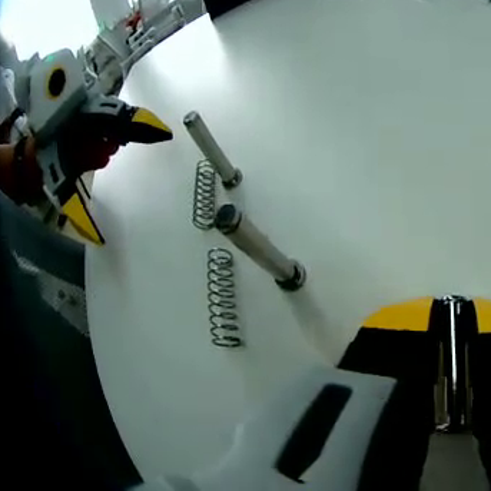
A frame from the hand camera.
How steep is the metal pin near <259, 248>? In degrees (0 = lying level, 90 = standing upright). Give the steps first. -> Ends: right <302, 285>; left <220, 208>
Axis, left to right (right, down, forward): x=0.52, y=0.43, z=0.74
Up: x=-0.54, y=-0.43, z=-0.72
Result: 89°.
